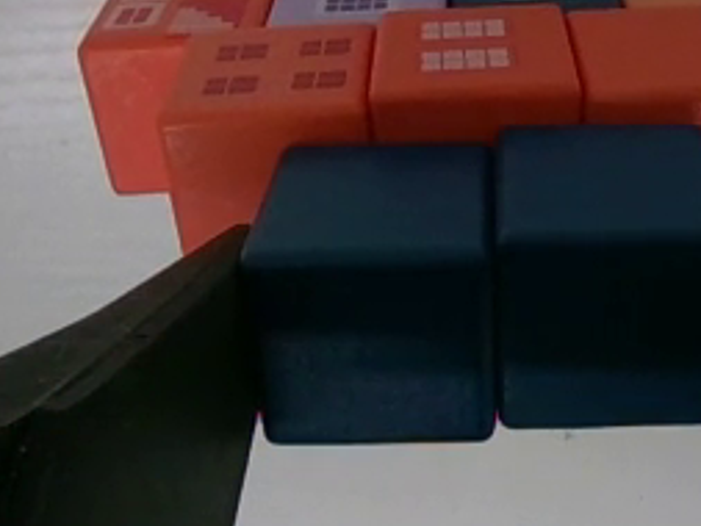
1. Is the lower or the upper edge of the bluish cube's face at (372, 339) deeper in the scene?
lower
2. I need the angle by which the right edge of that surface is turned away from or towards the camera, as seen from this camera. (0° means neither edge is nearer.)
towards by 6 deg
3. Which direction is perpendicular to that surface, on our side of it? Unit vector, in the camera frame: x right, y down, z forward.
[-0.11, 0.51, -0.85]
